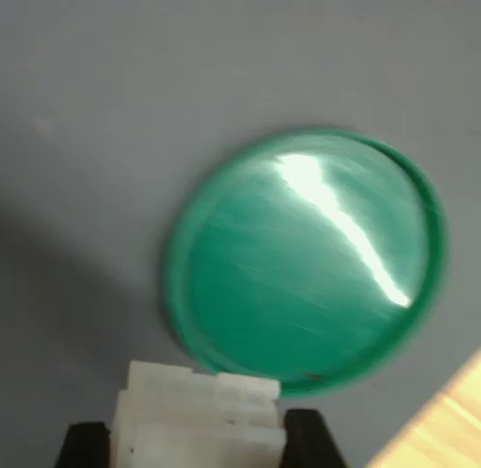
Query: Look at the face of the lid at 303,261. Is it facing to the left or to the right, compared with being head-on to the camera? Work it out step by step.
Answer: Normal (right, down, forward): [0.26, 0.28, -0.92]
Result: To the right
